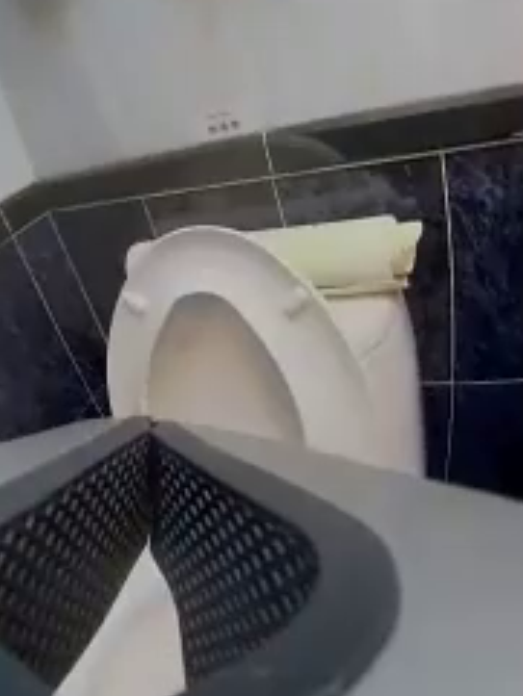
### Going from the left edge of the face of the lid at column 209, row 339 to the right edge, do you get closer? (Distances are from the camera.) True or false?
True.

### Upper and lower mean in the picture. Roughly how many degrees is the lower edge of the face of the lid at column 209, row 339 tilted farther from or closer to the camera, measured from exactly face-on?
31 deg farther from the camera.

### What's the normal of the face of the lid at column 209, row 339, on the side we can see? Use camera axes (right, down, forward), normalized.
[-0.29, 0.50, -0.82]

